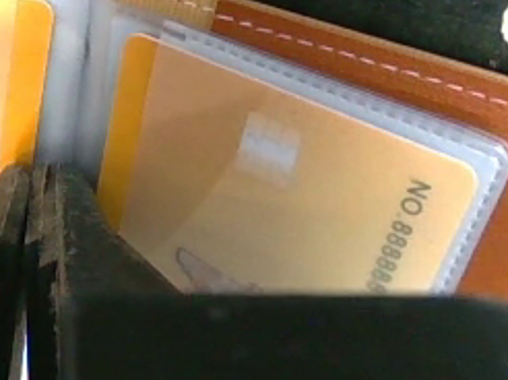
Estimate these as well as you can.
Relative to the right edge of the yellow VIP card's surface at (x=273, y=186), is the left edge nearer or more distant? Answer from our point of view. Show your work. Normal (right, down, forward): (-0.35, 0.46, -0.81)
Result: More distant
